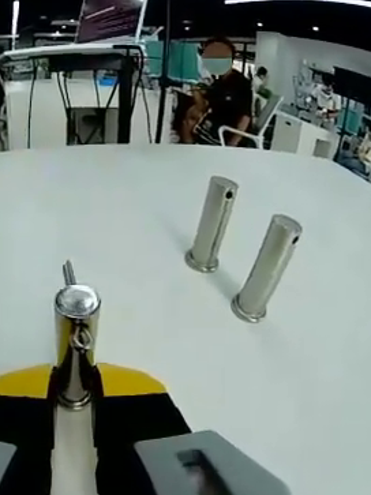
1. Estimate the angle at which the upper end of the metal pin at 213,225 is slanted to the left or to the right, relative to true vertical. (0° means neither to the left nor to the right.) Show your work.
Ends: upper 224,177; lower 199,271
Axis, lower to upper (right, down, forward): (0.23, -0.84, -0.50)
Up: (0.23, -0.82, -0.53)
Result: 0 degrees
